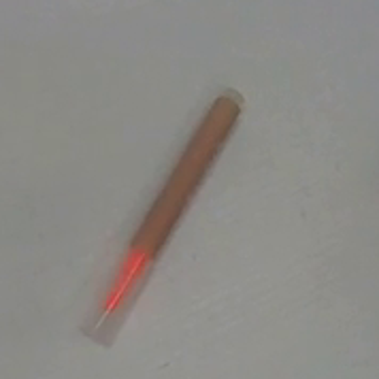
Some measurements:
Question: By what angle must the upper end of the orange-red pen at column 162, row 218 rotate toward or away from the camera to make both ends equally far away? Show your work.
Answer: Ends: upper column 234, row 91; lower column 94, row 339
Axis, lower to upper (right, down, forward): [0.46, -0.81, 0.36]
Result: Turn it 19° toward the camera

